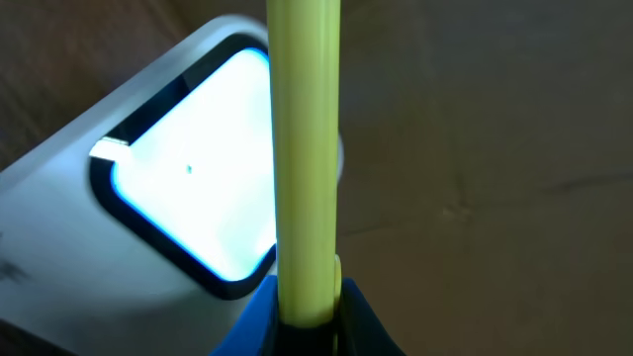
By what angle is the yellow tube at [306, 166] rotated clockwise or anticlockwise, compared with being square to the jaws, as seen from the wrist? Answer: 1° anticlockwise.
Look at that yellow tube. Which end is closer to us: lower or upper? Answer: Upper.
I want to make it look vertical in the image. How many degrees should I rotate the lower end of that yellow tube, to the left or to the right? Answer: Turn it 1° left.
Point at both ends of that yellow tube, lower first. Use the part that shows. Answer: [308, 326] and [303, 0]
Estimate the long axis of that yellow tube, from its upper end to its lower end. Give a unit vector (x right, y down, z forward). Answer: (0.01, 0.96, 0.27)
